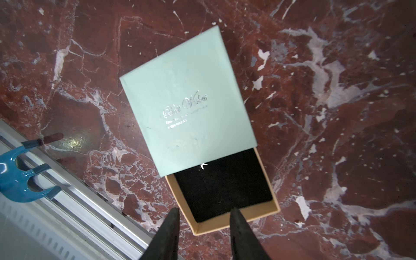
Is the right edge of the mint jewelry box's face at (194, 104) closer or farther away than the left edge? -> Closer
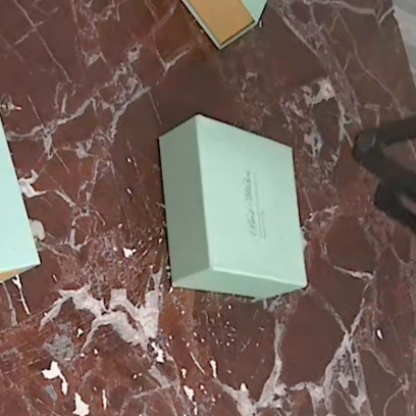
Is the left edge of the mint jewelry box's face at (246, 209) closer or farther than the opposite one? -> Closer
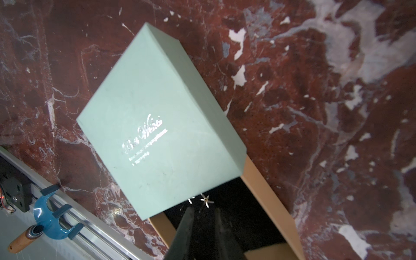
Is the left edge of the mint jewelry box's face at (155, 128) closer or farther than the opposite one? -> Farther
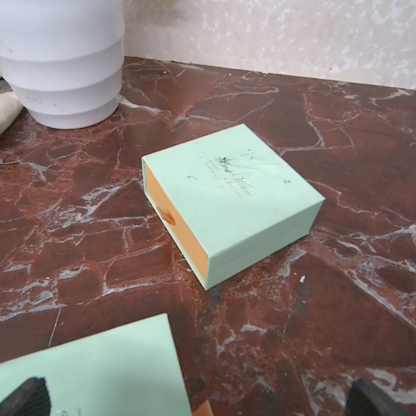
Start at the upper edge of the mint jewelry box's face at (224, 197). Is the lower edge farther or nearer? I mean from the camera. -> Nearer
